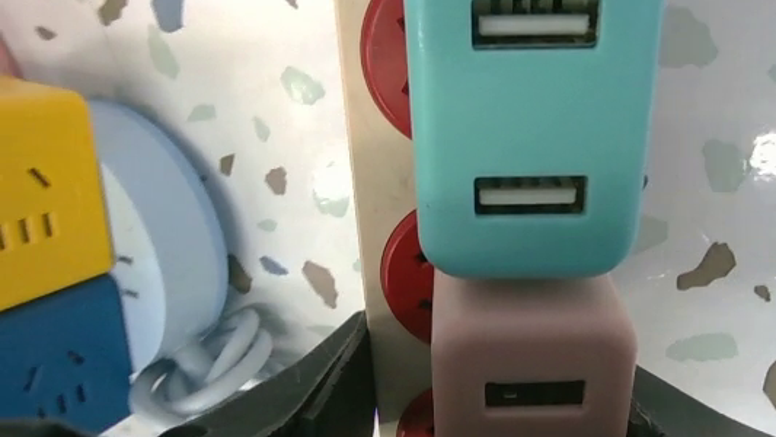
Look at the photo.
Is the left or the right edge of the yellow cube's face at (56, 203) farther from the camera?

Right

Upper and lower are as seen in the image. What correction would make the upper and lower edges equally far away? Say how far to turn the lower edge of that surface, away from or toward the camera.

Turn it toward the camera by 13°

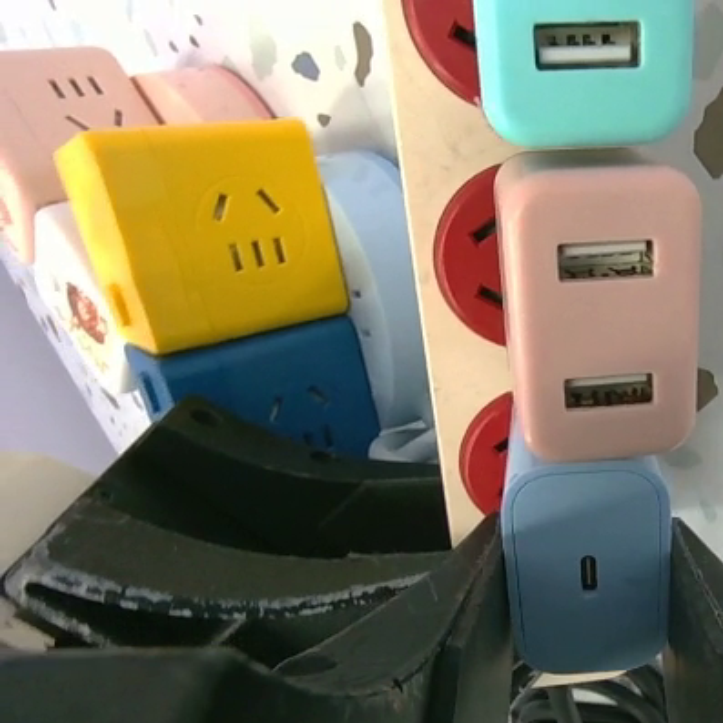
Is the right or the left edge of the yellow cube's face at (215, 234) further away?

Right

